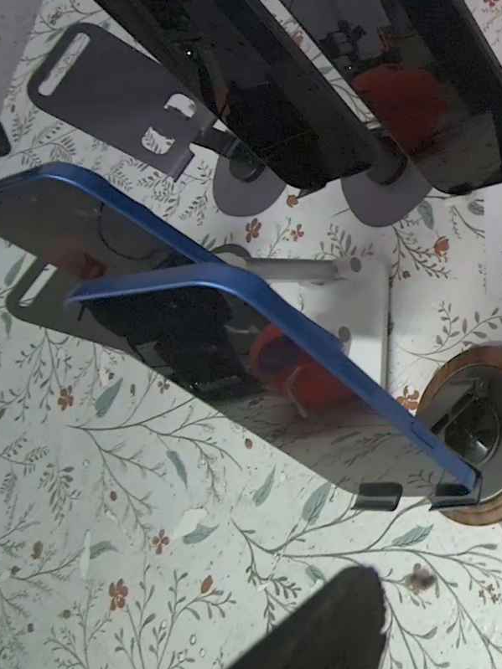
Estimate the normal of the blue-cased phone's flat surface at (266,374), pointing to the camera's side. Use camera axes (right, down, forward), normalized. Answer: (-0.43, 0.80, -0.42)
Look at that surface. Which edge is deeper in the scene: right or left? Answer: the left edge
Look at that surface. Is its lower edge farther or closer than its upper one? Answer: farther
